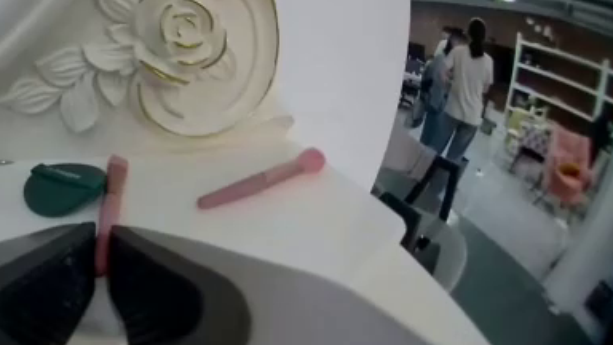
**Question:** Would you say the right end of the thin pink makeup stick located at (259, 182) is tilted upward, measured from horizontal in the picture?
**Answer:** yes

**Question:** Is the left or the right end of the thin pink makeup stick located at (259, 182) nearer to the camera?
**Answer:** left

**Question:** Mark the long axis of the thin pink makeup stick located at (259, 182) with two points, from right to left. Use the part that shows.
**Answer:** (323, 154) and (197, 204)

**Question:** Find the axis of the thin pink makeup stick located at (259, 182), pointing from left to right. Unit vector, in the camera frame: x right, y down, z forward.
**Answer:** (0.57, -0.28, 0.77)

